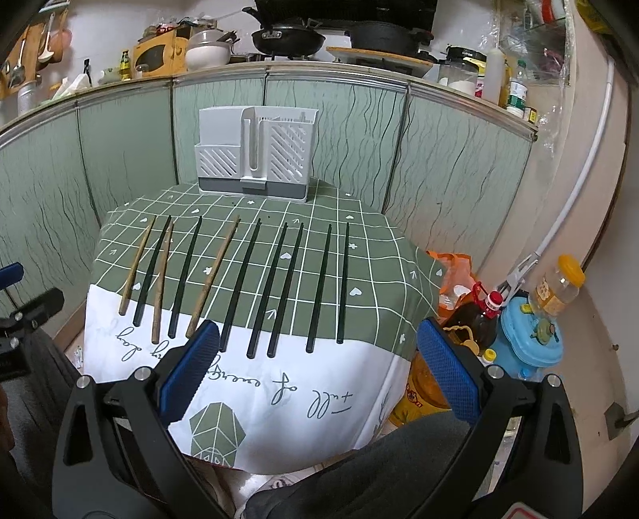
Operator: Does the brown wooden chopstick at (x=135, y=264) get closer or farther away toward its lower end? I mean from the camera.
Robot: Closer.
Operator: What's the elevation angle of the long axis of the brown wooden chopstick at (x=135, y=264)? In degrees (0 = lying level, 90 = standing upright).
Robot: 0 degrees.
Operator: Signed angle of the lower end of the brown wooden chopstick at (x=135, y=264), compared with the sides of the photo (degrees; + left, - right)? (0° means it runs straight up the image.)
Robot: 18
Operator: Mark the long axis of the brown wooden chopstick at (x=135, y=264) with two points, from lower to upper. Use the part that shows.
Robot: (x=121, y=315) and (x=154, y=215)
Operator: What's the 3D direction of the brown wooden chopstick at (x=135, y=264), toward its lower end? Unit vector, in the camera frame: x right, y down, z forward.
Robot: (0.32, 0.63, -0.71)
